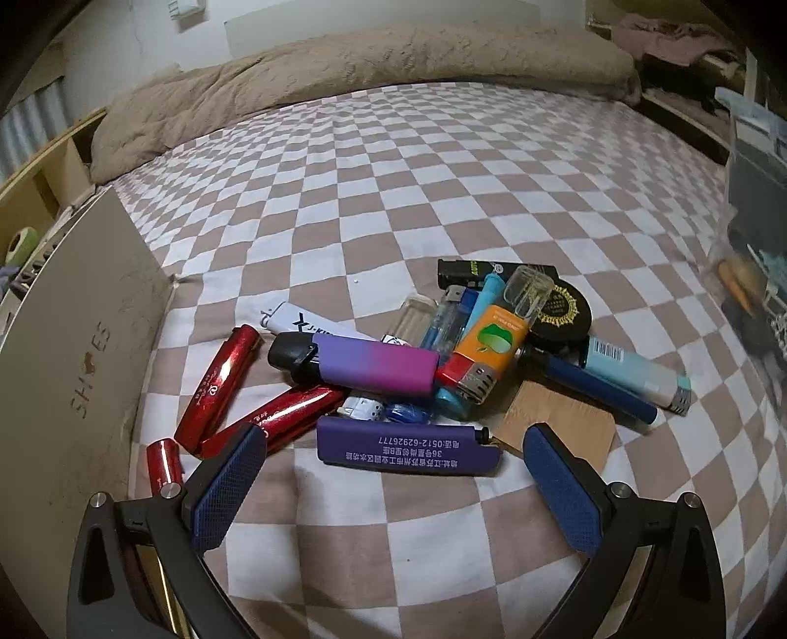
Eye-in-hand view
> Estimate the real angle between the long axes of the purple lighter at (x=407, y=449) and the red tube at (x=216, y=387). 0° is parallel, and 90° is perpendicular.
76°
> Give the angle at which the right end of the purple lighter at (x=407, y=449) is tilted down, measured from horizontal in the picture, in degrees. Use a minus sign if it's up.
3
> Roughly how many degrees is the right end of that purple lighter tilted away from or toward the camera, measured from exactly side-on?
Toward the camera by 5°
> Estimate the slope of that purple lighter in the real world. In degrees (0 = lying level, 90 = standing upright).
1°
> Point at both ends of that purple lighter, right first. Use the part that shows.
(x=501, y=451) and (x=314, y=440)
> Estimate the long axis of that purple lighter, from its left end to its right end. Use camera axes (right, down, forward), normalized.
(0.99, 0.02, -0.14)
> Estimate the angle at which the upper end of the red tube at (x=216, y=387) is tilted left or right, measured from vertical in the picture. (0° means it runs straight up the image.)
Right by 29°
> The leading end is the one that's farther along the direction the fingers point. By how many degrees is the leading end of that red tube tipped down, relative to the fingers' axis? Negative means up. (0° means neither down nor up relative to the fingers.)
-44
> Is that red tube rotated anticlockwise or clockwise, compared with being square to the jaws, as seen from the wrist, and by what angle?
Clockwise by 27°
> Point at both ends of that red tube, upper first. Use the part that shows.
(x=253, y=327) and (x=185, y=449)
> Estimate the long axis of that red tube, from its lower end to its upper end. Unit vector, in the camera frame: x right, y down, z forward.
(0.34, -0.77, 0.54)
